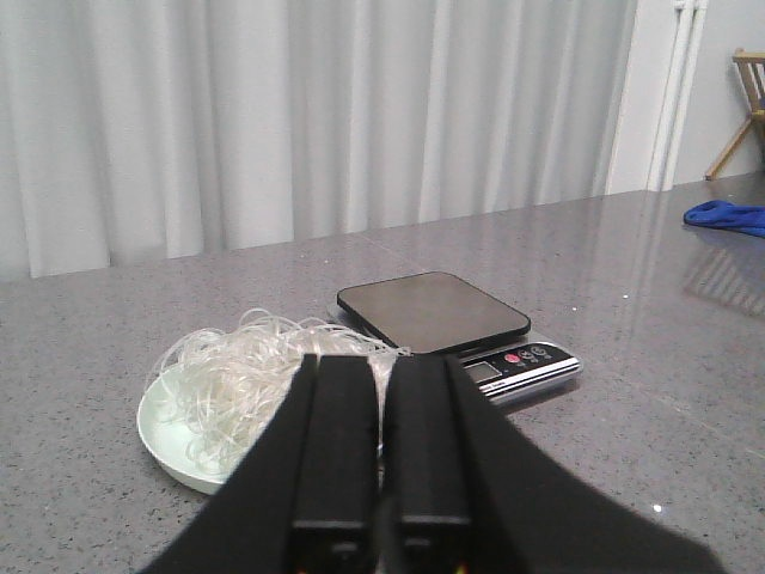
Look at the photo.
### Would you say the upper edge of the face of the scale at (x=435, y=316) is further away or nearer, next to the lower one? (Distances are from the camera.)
further away

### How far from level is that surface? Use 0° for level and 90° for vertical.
1°

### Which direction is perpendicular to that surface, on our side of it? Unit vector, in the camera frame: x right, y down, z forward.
[0.04, -0.92, -0.38]

